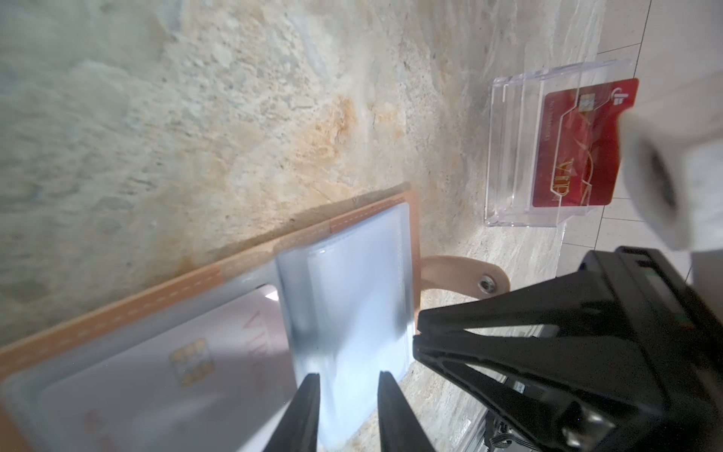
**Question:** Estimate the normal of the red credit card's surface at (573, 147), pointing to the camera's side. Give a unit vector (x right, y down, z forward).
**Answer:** [-0.43, 0.25, -0.87]

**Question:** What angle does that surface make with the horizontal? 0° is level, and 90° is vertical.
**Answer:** 70°

